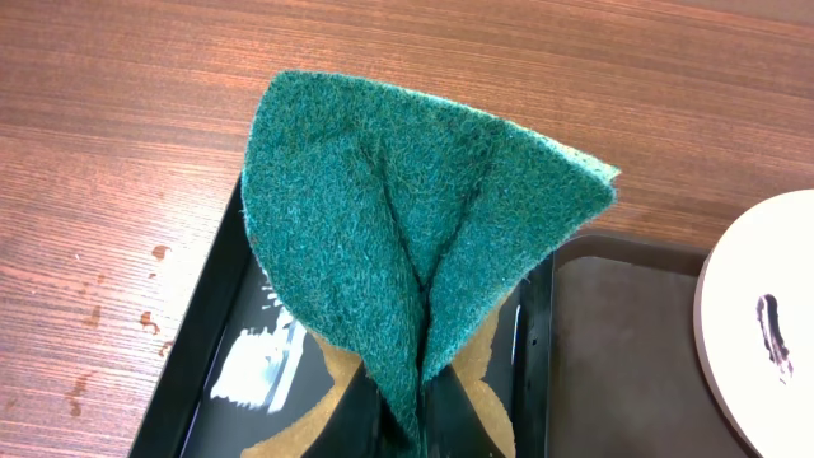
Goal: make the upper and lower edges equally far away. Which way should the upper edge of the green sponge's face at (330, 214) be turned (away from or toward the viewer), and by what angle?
turn it 8° away from the viewer
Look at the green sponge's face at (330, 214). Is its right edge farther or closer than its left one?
closer
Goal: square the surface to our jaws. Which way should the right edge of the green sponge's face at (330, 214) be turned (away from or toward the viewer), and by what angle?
turn it 6° away from the viewer
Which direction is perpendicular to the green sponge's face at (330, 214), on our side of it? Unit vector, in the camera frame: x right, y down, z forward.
(-0.10, 0.16, -0.98)
